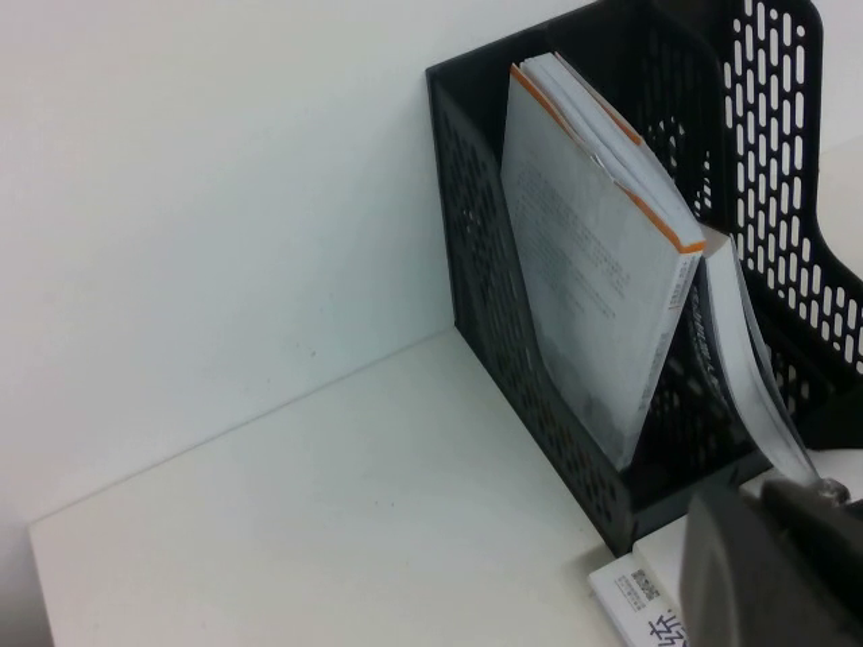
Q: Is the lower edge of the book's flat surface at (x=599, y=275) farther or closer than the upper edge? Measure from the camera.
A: Farther
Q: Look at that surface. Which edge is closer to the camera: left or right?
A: The right edge
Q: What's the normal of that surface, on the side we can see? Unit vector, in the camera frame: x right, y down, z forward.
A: [-0.90, 0.35, -0.26]
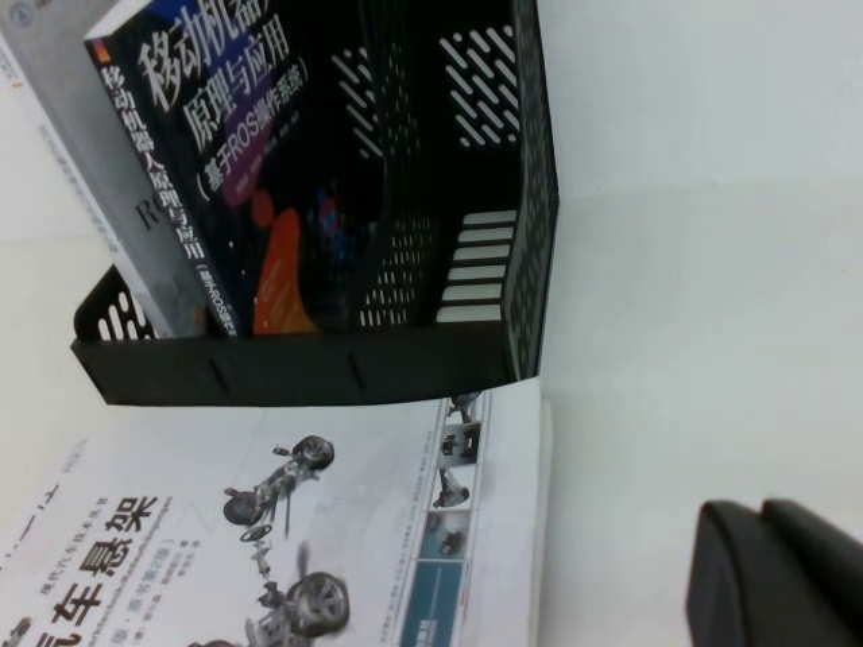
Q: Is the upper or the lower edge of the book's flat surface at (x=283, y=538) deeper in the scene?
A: The upper edge
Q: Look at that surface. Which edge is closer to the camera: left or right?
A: The right edge
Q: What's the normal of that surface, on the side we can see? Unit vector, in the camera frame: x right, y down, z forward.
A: [-0.20, -0.76, -0.61]
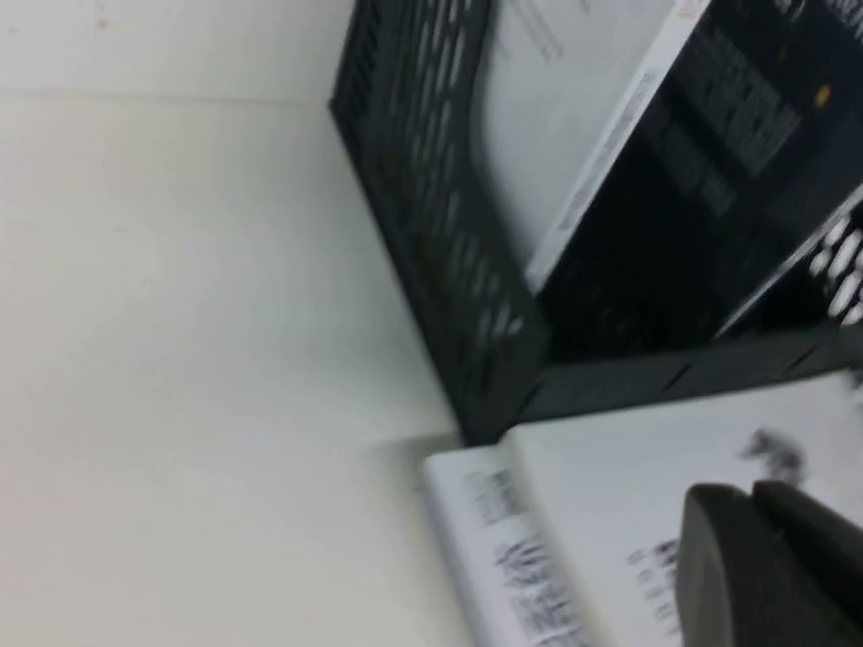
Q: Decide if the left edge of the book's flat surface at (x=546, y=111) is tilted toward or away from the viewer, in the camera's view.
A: Away from the viewer
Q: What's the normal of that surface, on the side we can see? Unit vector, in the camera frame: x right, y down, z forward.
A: [-0.89, 0.15, -0.43]
